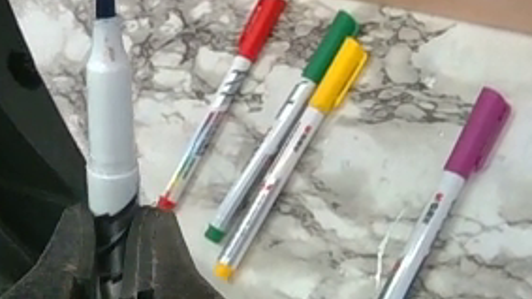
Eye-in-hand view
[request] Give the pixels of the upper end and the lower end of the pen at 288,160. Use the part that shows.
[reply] 359,42 and 217,276
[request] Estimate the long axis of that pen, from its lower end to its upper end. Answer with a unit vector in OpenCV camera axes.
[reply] x=0.51, y=-0.85, z=0.08
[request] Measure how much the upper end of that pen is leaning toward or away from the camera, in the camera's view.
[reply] Away from the camera by 5°
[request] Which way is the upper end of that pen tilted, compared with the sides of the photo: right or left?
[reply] Right
